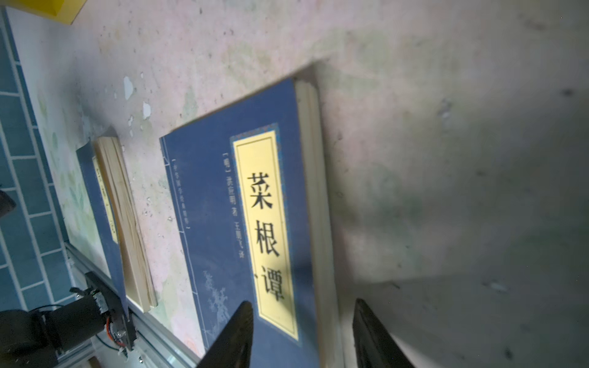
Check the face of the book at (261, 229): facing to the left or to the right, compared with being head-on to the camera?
Left
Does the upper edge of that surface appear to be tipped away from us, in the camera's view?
No
